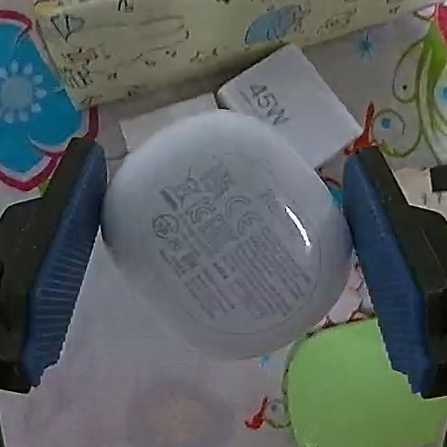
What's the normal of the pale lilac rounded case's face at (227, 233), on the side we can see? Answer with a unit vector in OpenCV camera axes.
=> [-0.06, 0.07, -1.00]
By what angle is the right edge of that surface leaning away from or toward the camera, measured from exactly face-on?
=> Toward the camera by 3 degrees
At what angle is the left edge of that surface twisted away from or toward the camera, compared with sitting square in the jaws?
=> Away from the camera by 5 degrees
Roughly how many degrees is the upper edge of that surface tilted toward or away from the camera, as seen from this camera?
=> Toward the camera by 5 degrees
